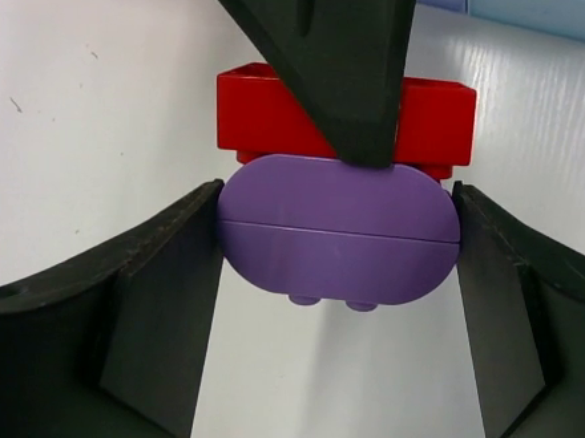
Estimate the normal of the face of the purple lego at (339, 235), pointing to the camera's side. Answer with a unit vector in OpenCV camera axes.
(-0.17, 0.36, -0.91)
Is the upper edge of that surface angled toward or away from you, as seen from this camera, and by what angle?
toward by 23°
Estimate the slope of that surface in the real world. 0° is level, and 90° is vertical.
17°
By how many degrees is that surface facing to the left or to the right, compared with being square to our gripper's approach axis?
left by 4°
